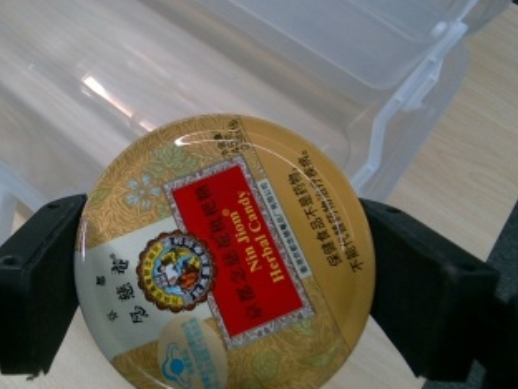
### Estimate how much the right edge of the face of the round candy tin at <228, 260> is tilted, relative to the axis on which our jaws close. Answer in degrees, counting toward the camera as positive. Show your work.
Normal (right, down, forward): x=0.18, y=-0.22, z=-0.96
Line between the fingertips: x=0.98, y=0.00, z=0.22
Result: 2

